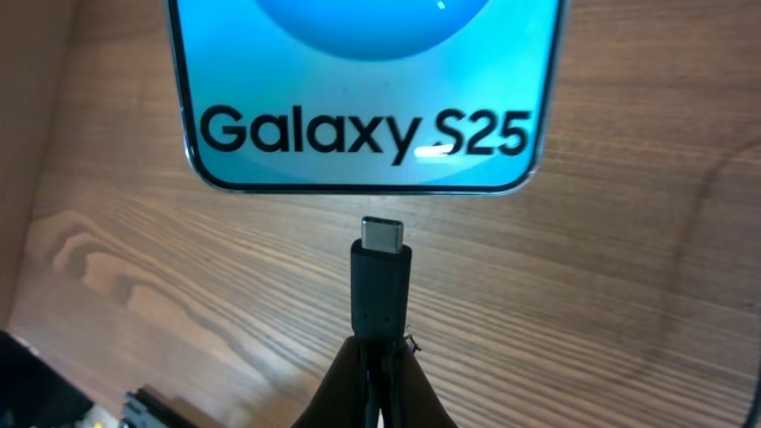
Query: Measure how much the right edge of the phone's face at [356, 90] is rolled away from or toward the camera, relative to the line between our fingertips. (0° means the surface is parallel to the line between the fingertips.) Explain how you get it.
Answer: Normal (right, down, forward): [0.06, 0.32, -0.95]
Line between the fingertips: [1.00, 0.01, 0.00]
Result: 3° away from the camera.
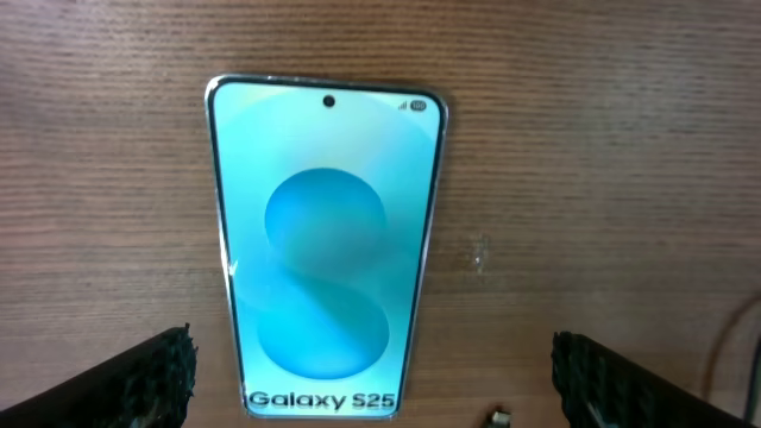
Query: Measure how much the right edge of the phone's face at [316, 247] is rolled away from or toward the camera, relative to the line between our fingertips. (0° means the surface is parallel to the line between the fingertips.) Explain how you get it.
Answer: Normal (right, down, forward): [0.07, 0.43, -0.90]
Line between the fingertips: [1.00, 0.01, 0.00]
Result: 4° away from the camera.
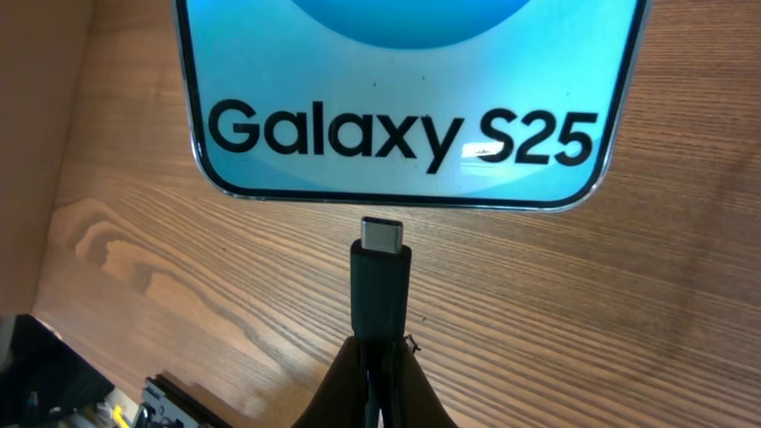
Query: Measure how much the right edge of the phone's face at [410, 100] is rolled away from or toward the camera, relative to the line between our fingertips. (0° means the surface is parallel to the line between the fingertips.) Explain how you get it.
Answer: Normal (right, down, forward): [-0.07, 0.28, -0.96]
Line between the fingertips: [1.00, 0.01, 0.00]
Result: 4° toward the camera.
